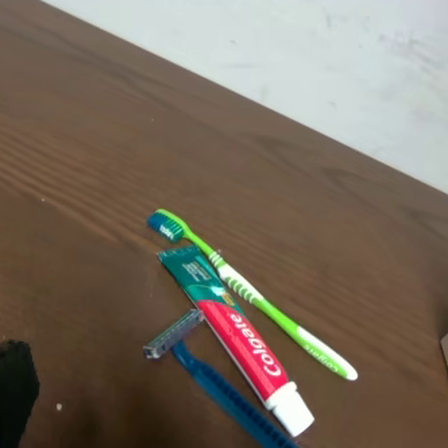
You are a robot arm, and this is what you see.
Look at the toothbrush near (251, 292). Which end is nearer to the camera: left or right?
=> the right end
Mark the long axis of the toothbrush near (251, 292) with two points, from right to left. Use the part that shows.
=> (353, 382) and (156, 209)
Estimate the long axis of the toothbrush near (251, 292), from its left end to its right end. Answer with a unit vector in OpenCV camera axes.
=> x=0.73, y=0.61, z=-0.30
